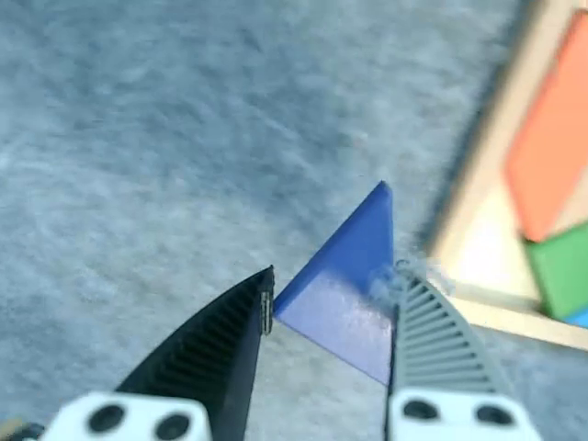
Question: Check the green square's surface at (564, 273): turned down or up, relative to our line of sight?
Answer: Down

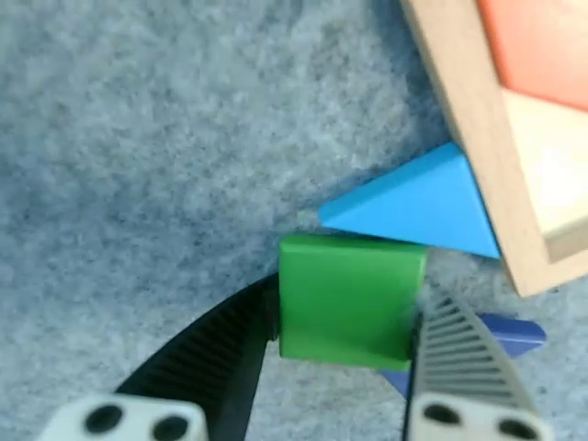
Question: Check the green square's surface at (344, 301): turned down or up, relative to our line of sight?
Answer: Down

